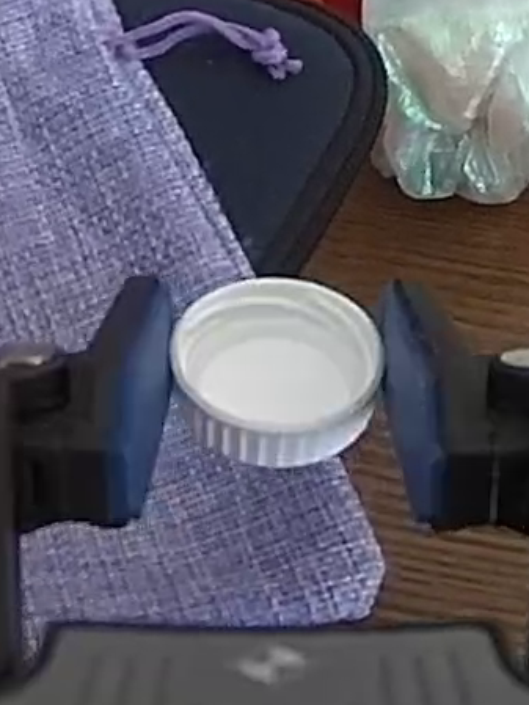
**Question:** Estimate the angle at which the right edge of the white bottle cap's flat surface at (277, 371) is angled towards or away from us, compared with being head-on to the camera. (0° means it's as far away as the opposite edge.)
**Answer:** 2 degrees towards us.

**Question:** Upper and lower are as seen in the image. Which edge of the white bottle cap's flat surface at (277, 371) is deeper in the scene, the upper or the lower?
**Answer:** The upper edge.

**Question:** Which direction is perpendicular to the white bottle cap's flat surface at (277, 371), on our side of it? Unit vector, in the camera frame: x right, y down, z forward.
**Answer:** x=-0.03, y=-0.56, z=-0.83

